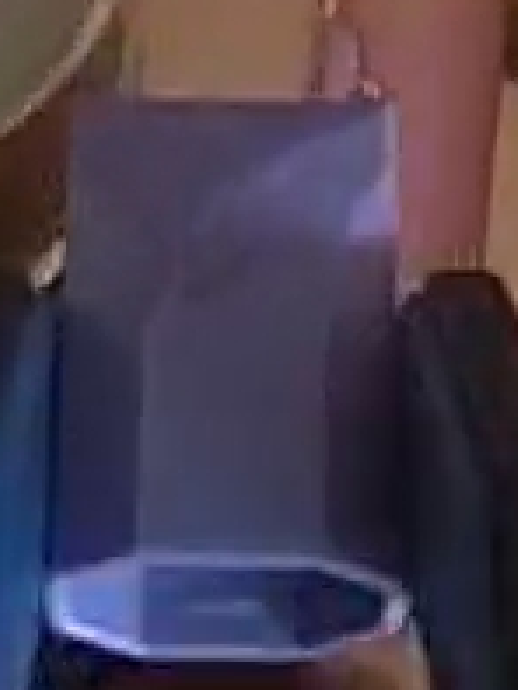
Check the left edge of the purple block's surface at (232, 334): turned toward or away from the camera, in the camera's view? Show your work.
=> Normal (right, down, forward): (-0.12, -0.49, -0.87)
Result: away from the camera
